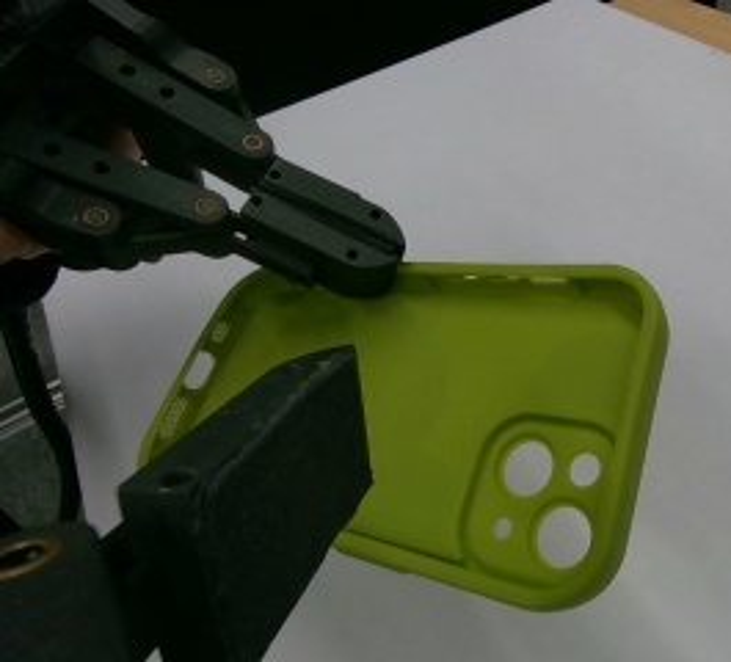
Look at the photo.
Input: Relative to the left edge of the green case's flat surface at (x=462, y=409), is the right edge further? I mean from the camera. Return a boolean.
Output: False
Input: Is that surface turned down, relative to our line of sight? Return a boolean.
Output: False
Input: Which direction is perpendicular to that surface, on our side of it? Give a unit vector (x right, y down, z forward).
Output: (-0.64, -0.44, -0.64)
